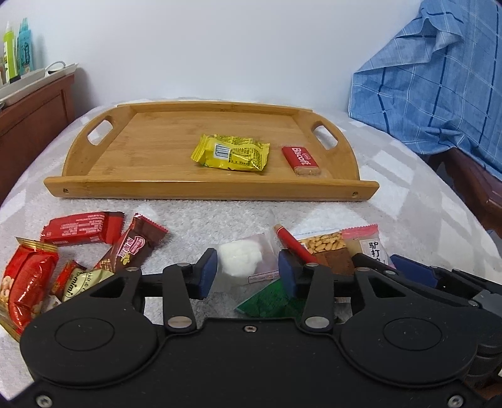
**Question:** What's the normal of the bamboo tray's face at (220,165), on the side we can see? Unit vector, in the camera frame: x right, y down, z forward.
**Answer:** [0.08, -0.77, -0.63]

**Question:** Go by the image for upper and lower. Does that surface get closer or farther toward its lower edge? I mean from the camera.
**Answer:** closer

